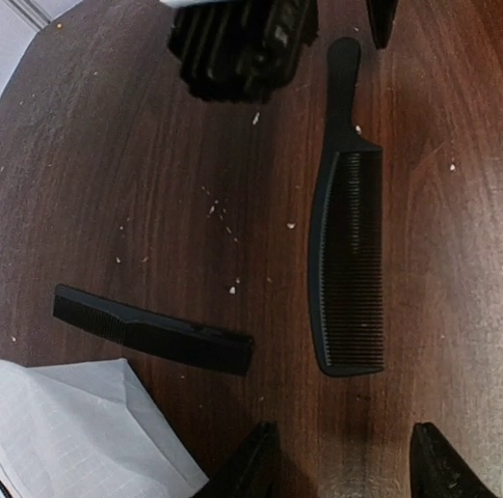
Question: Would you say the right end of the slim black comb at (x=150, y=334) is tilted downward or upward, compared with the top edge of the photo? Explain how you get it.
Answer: Ends: right (x=250, y=361); left (x=52, y=299)
Result: Downward

